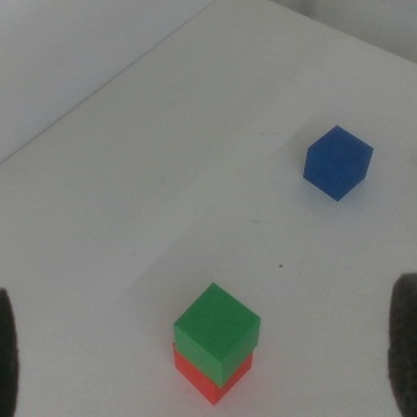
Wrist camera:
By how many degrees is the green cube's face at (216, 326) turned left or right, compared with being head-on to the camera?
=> left by 3°
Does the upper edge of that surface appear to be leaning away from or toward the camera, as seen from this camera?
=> away
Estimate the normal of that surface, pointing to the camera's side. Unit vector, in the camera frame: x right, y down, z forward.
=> [-0.06, -0.55, -0.83]
